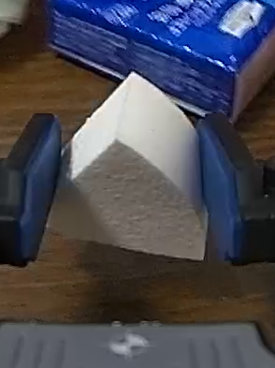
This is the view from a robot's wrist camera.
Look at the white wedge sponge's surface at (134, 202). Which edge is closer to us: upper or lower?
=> the upper edge
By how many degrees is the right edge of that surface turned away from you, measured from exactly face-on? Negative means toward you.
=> -6
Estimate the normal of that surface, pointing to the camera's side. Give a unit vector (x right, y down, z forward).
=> x=-0.07, y=0.67, z=-0.73
